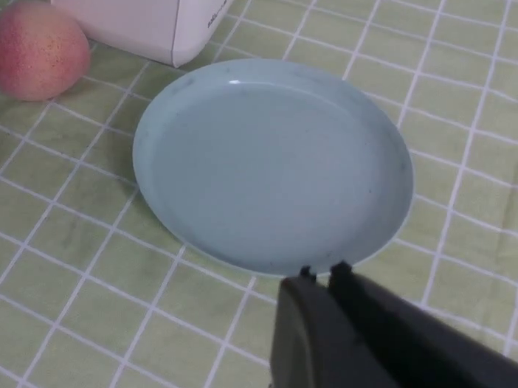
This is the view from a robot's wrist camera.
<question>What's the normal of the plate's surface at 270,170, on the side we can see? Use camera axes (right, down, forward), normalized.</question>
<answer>(0.16, -0.55, -0.82)</answer>
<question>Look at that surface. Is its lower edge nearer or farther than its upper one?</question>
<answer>Nearer.</answer>
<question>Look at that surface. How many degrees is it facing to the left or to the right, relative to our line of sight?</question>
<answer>12 degrees right.</answer>
